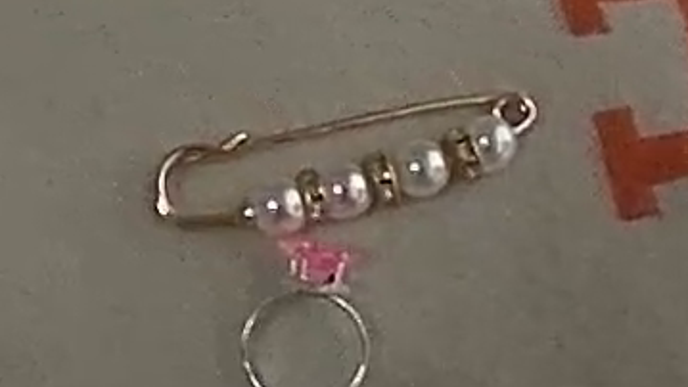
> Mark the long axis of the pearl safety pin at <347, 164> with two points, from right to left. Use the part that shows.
<539, 118> and <155, 208>
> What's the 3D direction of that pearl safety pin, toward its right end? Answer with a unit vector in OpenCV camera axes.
x=0.96, y=-0.23, z=0.17
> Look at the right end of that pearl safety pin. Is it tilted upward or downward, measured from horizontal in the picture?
upward
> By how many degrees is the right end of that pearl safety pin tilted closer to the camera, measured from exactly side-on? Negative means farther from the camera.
-10
